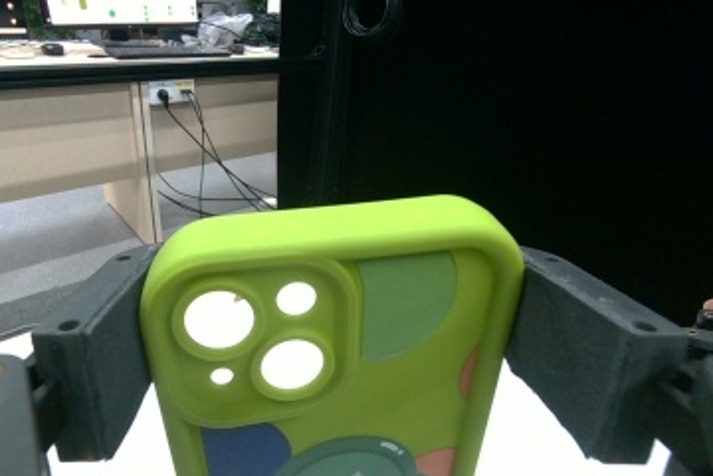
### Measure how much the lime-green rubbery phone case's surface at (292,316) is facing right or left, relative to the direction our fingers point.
Right by 7°.

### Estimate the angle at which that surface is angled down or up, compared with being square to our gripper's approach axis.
Down by 2°.

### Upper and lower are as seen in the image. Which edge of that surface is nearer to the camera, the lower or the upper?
Upper.

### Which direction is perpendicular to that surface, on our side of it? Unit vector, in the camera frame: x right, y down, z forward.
(0.26, 0.33, -0.91)

